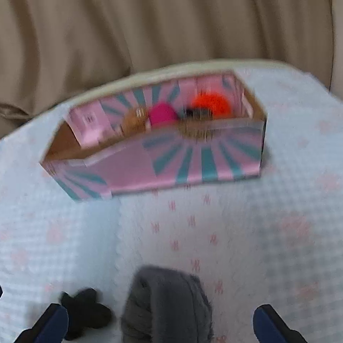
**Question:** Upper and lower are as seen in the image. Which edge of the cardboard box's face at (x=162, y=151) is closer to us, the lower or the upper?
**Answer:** Upper.

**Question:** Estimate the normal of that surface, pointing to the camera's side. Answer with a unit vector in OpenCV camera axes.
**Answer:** (0.00, 0.67, -0.74)

